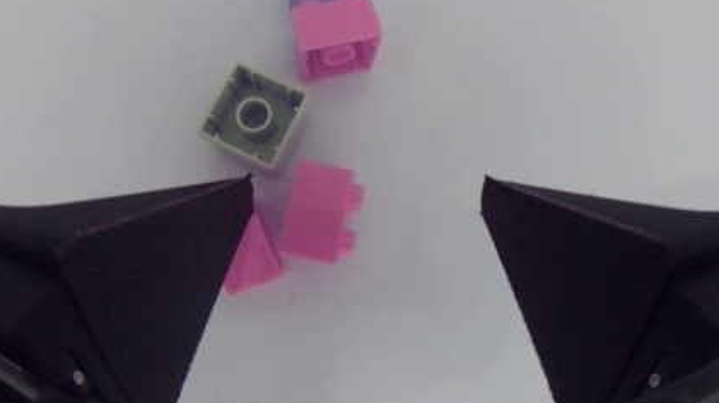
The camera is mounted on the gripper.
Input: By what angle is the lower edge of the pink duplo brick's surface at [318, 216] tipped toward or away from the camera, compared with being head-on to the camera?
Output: Toward by 3 degrees
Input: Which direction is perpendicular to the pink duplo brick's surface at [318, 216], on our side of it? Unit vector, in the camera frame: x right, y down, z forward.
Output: [0.10, -0.09, -0.99]
